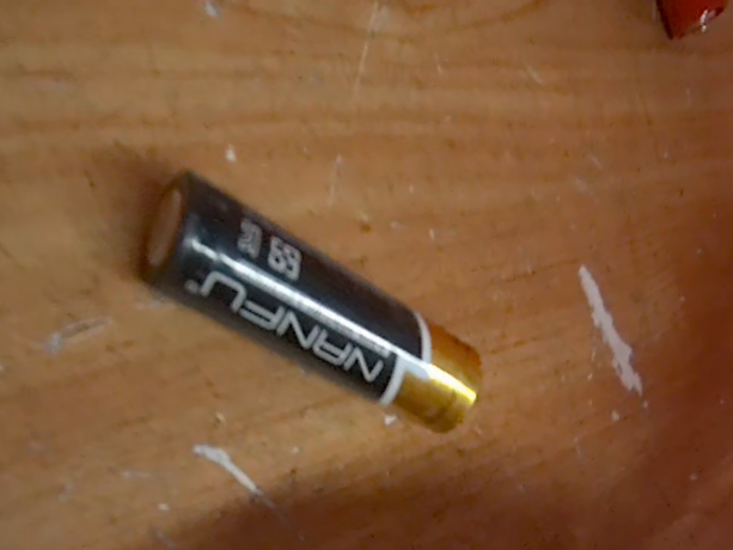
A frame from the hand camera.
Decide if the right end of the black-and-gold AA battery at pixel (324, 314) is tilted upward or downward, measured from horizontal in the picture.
down
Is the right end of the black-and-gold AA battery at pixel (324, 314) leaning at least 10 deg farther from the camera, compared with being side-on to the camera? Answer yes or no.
yes
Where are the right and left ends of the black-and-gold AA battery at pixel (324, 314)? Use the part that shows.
(473, 402) and (156, 214)
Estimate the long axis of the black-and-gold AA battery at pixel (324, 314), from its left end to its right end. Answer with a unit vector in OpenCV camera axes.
[0.79, 0.44, 0.43]
